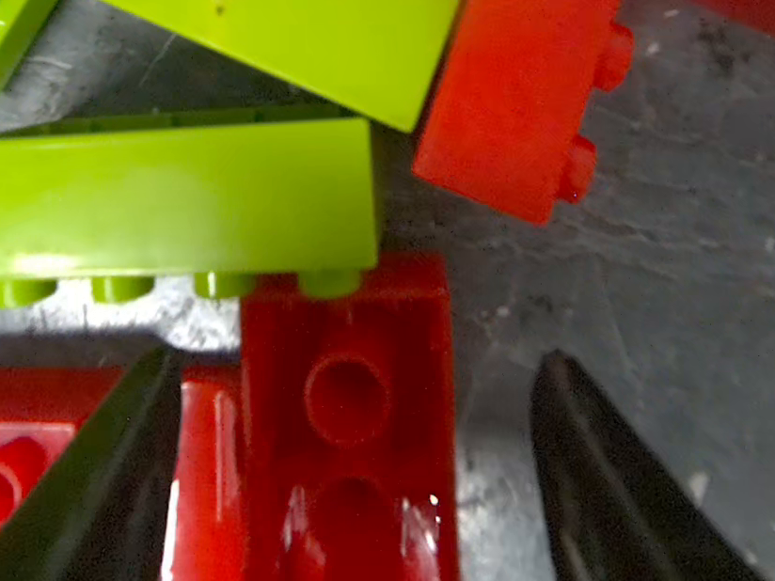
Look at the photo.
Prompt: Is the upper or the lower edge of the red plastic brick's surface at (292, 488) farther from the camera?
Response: lower

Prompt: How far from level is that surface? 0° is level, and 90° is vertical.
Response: 2 degrees

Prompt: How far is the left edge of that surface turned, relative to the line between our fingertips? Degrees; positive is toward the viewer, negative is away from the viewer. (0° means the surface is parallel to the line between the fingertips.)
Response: -5

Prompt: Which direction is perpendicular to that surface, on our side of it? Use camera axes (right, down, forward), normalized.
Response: (-0.04, 0.35, -0.94)

